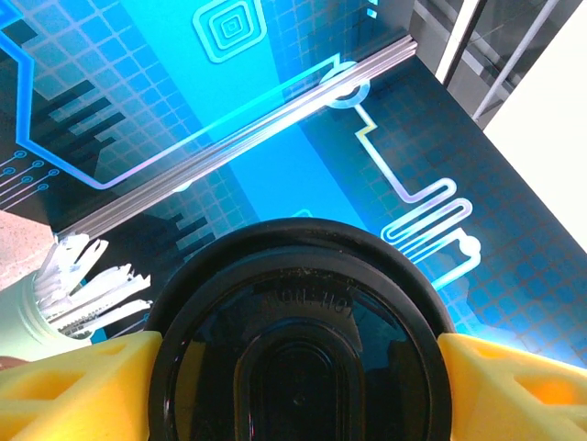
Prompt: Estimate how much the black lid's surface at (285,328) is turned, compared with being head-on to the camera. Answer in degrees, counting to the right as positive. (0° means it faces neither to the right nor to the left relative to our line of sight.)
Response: 0

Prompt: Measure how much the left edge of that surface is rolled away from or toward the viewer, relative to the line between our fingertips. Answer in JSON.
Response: {"direction": "toward", "degrees": 2}

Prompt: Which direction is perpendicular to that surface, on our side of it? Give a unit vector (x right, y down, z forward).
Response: [0.02, -0.10, -0.99]

